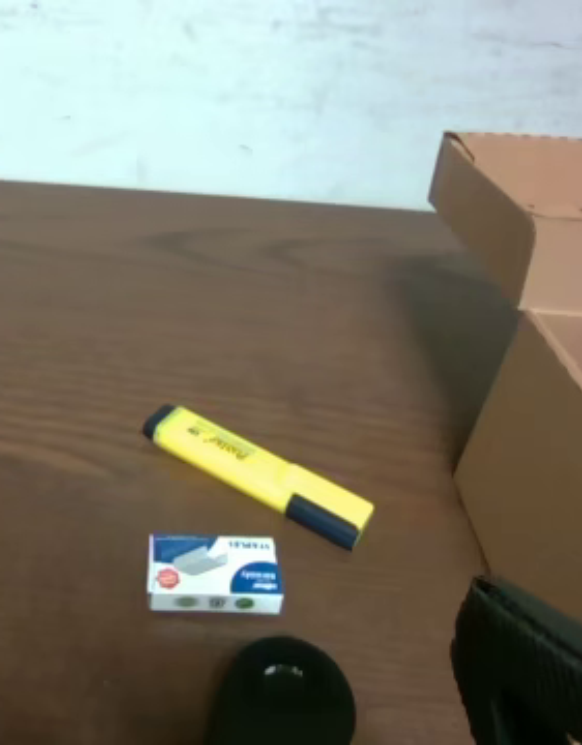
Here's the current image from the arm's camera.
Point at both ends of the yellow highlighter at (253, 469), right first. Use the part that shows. (363, 528) and (150, 415)
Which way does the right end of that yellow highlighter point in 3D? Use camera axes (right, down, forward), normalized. [0.87, 0.39, -0.29]
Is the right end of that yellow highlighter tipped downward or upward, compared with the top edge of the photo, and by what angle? down by 28°
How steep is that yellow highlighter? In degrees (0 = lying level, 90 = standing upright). 0°
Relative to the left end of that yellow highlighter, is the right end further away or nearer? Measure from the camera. nearer
